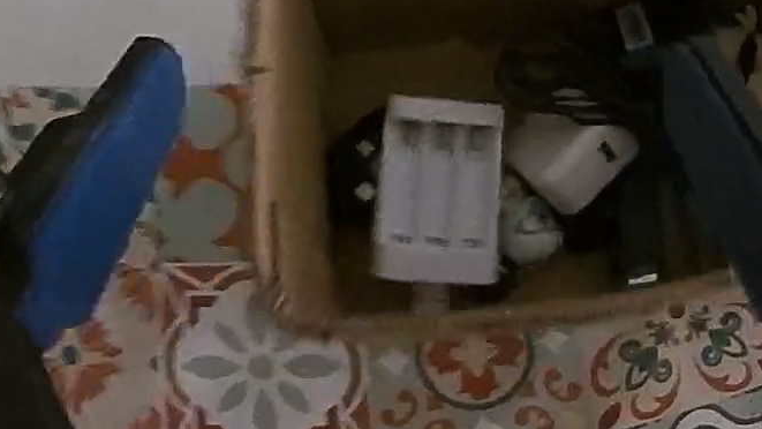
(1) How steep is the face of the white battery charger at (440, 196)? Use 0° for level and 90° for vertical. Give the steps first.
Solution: Normal (right, down, forward): (0.00, -0.16, -0.99)
Up: (-0.06, -0.21, -0.98)
Result: 5 degrees
